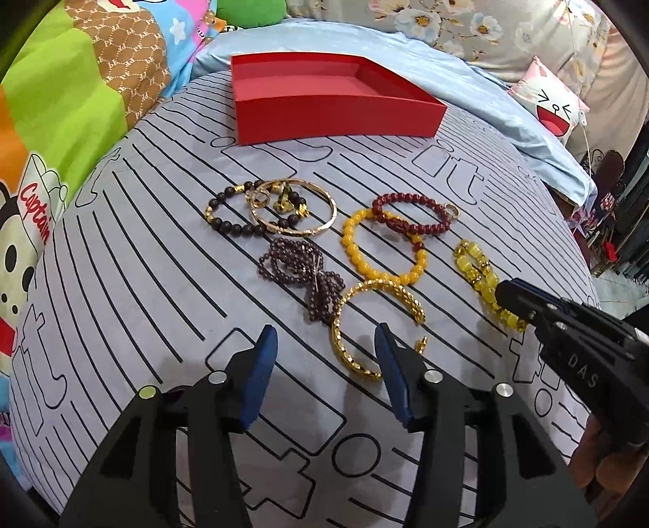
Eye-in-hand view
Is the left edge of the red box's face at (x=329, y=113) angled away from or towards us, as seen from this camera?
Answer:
Towards us
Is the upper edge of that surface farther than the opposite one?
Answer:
No
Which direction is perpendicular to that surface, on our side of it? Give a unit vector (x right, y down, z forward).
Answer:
x=0.32, y=0.84, z=-0.43
